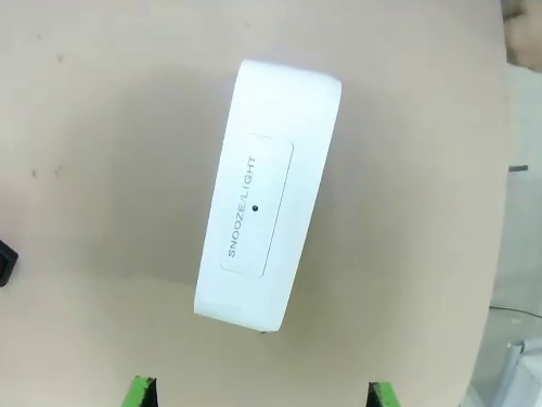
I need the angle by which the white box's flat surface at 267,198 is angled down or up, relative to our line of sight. 11 degrees down
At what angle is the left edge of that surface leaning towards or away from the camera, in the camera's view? 1 degree towards
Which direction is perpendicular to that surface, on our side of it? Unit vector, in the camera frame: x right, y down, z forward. [0.03, 0.20, -0.98]
